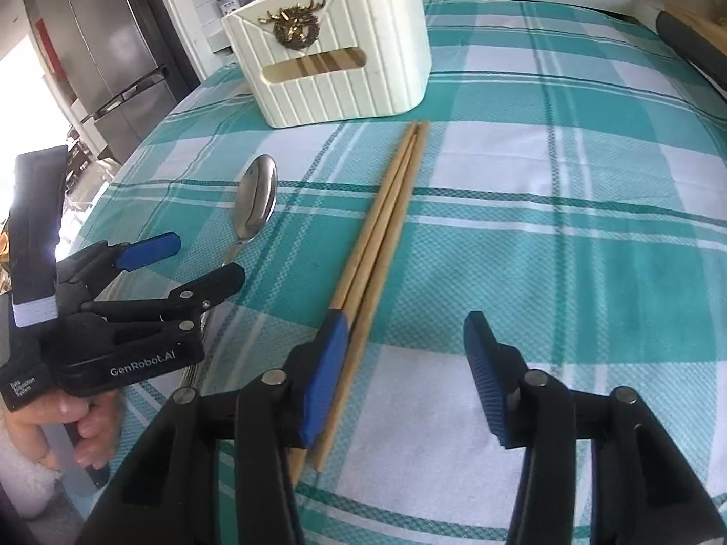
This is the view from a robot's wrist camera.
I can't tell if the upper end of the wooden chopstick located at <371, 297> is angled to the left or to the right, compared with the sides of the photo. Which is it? to the right
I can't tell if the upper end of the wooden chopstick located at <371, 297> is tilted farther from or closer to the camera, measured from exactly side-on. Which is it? farther from the camera
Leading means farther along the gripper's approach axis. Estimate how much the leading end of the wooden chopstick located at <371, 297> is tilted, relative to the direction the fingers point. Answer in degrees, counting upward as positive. 41
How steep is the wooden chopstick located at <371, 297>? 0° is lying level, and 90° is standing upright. 0°
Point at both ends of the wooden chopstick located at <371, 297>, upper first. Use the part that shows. <428, 122> and <318, 471>
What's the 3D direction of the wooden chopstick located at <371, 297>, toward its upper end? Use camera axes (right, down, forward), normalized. (0.30, -0.86, 0.41)
